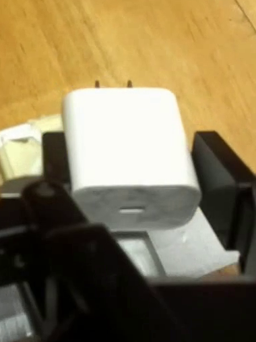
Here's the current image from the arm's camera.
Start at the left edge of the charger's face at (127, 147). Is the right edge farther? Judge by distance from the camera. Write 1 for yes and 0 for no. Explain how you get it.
Normal (right, down, forward): (0.18, -0.59, -0.79)
Result: 1
